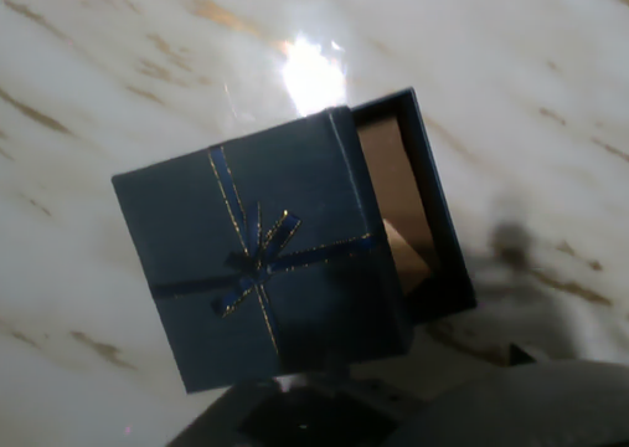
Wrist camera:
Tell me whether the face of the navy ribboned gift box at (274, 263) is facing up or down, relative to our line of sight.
down
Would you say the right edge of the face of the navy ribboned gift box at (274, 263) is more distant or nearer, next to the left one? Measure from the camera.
nearer
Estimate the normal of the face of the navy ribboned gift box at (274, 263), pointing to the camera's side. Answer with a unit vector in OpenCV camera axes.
[-0.23, 0.20, -0.95]
